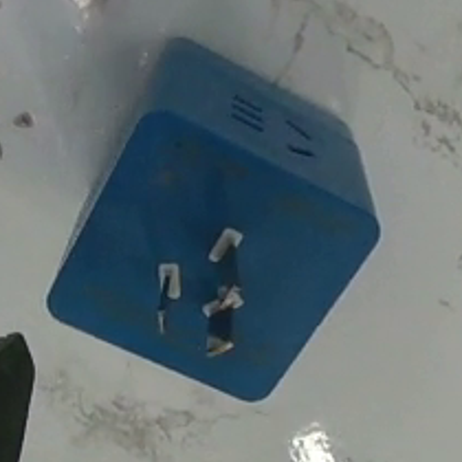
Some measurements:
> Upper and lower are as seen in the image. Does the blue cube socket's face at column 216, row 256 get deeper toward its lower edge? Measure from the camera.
Yes.
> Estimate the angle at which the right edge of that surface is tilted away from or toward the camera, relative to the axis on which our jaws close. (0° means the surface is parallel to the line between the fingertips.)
Away by 4°.
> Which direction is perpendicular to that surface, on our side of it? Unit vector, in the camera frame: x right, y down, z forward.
[0.02, 0.43, -0.90]
